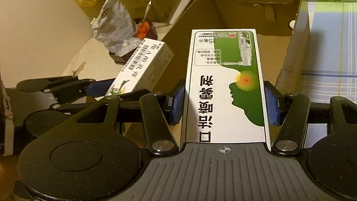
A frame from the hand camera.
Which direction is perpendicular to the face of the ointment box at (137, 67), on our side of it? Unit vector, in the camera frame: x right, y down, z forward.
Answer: x=-0.43, y=-0.44, z=-0.79
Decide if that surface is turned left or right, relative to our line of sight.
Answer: Left
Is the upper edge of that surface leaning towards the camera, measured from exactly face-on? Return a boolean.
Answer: False
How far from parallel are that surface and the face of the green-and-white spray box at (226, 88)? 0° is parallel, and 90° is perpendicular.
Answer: 15°
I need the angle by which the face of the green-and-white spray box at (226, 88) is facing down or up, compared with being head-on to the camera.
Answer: Up by 29°
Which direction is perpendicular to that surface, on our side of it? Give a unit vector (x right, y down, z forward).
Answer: x=-0.19, y=-0.44, z=-0.88
